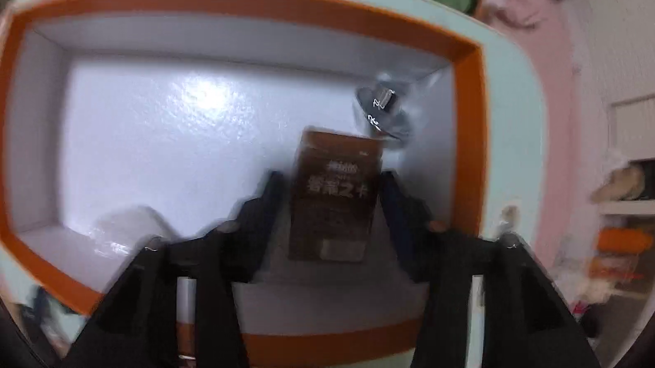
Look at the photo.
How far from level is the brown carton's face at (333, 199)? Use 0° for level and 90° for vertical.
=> 7 degrees
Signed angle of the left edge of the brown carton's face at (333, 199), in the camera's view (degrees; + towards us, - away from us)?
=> 7
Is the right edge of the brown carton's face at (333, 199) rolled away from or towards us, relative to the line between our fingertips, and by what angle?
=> Away by 6 degrees
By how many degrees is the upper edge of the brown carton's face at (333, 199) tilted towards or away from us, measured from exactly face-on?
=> Towards by 8 degrees
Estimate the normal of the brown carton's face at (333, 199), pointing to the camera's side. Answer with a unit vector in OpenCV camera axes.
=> (0.11, 0.07, -0.99)
